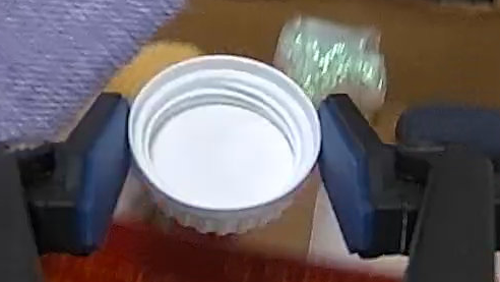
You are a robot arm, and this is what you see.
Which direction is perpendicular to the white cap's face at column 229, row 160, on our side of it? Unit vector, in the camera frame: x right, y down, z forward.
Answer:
[0.03, -0.49, -0.87]
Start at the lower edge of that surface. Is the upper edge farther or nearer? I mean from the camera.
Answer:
Farther.
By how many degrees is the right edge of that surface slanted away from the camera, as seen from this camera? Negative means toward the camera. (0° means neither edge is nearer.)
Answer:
1
